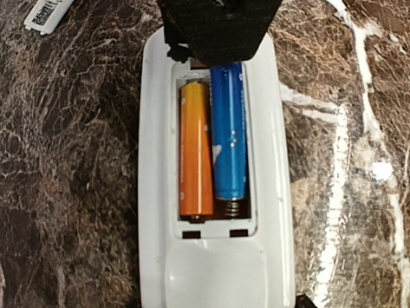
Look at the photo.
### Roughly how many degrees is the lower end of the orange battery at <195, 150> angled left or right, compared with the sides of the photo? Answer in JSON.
{"direction": "right", "degrees": 1}

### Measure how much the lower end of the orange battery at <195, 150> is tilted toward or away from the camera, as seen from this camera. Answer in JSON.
{"direction": "toward", "degrees": 16}

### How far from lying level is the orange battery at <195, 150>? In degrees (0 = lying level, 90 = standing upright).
0°.

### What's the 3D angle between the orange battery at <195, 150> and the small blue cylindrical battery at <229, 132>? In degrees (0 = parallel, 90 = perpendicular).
7°.

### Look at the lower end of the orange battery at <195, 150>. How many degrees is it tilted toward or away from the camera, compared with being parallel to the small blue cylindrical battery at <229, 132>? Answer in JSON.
{"direction": "toward", "degrees": 7}

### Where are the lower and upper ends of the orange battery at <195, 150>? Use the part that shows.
<197, 218> and <194, 82>

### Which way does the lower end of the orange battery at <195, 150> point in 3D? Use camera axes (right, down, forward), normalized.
x=0.03, y=0.97, z=-0.24

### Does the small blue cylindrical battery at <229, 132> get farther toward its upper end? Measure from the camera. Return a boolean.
True

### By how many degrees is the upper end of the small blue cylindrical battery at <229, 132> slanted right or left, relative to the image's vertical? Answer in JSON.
{"direction": "left", "degrees": 2}

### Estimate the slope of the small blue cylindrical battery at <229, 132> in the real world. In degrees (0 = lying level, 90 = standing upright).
7°.

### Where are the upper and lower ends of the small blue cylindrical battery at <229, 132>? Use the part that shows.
<225, 64> and <231, 200>

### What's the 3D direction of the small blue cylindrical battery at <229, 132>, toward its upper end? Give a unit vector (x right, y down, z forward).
x=-0.03, y=-0.99, z=0.12

